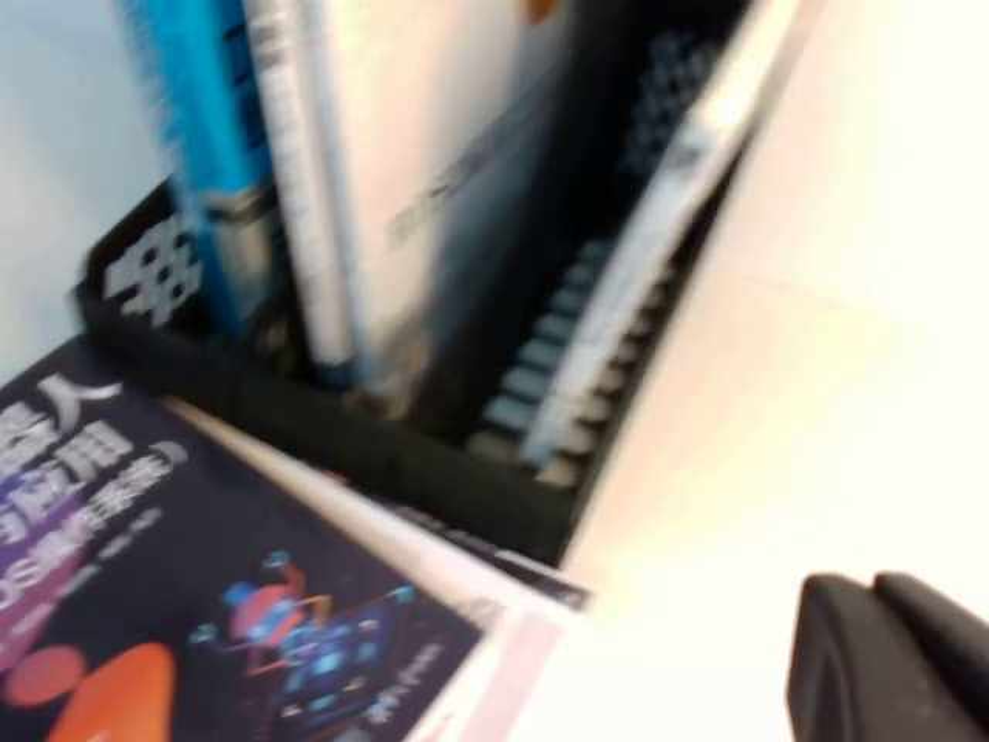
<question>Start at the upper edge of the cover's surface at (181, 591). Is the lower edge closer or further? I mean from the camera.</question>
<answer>Closer.</answer>
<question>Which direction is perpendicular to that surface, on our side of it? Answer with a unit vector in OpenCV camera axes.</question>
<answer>(0.11, -0.62, -0.78)</answer>
